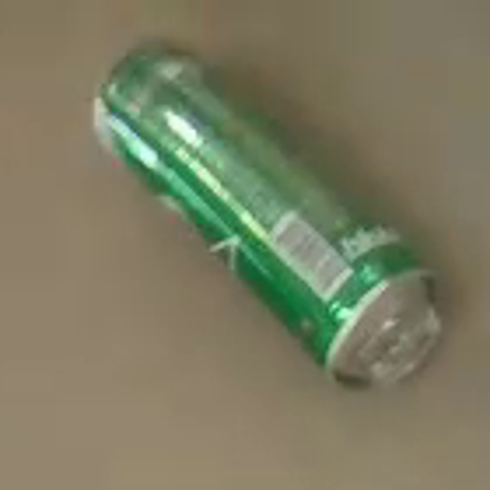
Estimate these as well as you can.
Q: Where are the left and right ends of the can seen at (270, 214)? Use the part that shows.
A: (113, 71) and (415, 369)
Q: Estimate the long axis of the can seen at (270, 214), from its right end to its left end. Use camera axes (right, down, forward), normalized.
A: (-0.62, -0.62, 0.47)
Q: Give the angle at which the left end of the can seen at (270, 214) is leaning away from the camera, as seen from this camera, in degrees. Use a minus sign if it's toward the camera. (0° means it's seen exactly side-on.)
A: 29
